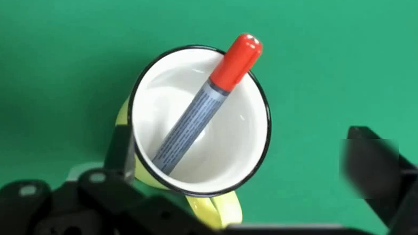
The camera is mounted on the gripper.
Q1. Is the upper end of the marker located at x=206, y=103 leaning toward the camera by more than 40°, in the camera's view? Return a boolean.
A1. false

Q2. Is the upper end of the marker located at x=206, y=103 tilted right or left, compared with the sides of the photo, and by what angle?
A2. 36° right

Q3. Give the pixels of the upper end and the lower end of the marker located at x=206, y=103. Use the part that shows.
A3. x=254, y=36 and x=158, y=168

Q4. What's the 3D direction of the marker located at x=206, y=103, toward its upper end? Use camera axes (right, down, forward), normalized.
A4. x=0.55, y=-0.74, z=-0.39

